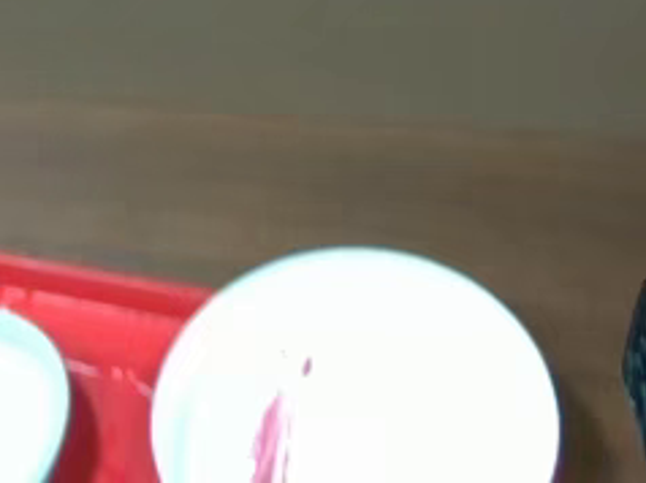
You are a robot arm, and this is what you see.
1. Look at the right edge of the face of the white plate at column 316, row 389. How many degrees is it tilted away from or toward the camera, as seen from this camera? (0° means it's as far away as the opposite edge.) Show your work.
Normal (right, down, forward): x=-0.05, y=-0.69, z=-0.73
Result: 4 degrees toward
